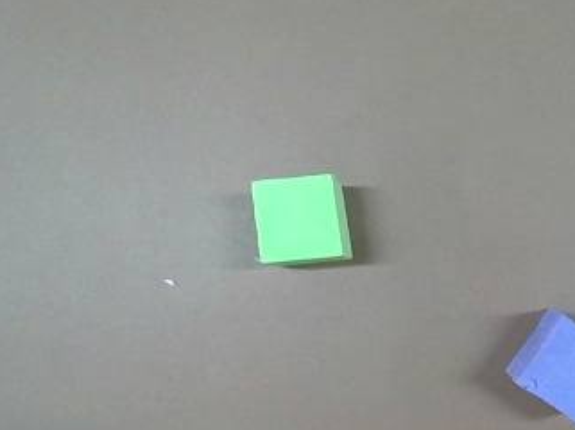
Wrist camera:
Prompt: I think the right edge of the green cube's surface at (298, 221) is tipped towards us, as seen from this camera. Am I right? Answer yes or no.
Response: Yes

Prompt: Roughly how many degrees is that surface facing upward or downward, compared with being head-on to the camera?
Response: Up by 6 degrees

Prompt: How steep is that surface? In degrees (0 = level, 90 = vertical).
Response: 2 degrees

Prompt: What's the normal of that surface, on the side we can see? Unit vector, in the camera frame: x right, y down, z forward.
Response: [-0.17, -0.11, -0.98]

